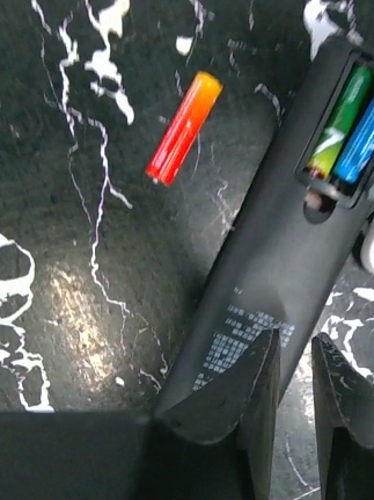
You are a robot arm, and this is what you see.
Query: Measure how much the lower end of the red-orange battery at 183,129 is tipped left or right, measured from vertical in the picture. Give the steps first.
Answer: Ends: lower 156,180; upper 212,76
Result: left by 28 degrees
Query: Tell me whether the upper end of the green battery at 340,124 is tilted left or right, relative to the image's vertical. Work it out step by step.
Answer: Ends: upper 367,66; lower 314,177
Result: right
